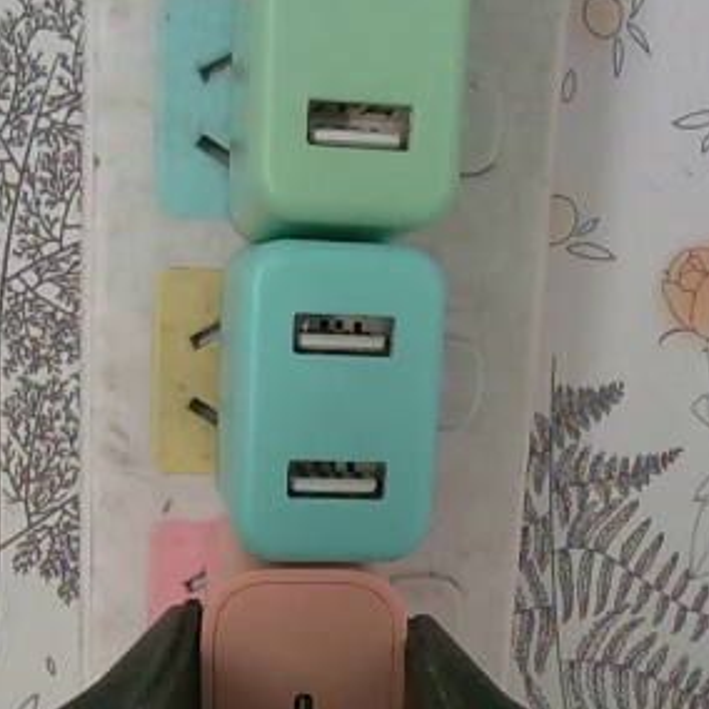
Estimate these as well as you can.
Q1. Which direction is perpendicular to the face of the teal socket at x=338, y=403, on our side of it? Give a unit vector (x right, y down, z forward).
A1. (0.16, 0.06, -0.98)

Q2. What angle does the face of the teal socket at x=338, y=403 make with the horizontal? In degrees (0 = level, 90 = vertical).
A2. 1°

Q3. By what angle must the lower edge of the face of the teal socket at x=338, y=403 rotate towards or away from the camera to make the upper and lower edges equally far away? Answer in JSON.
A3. {"turn": "towards", "degrees": 6}

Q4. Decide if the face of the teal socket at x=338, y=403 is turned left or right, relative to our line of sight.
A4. right

